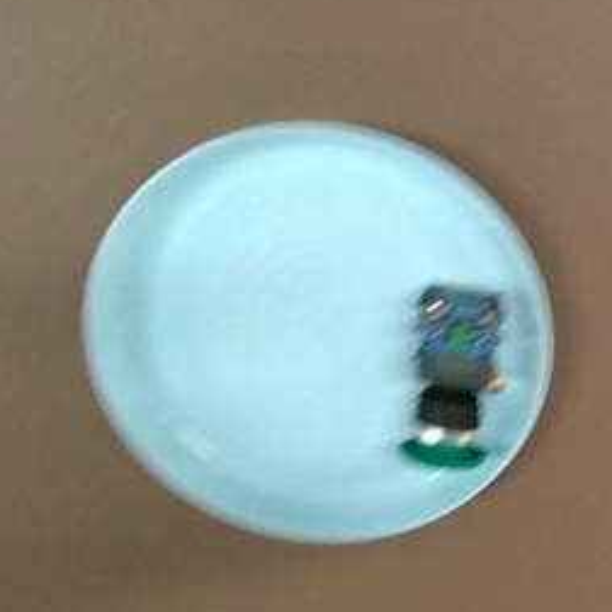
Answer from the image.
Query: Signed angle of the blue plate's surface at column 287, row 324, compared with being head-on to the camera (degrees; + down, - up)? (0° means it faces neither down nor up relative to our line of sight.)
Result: 14
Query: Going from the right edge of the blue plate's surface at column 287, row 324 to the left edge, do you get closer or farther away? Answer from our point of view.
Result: Farther away
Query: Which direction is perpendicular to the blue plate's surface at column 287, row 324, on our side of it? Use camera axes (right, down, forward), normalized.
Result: (-0.21, 0.22, -0.95)
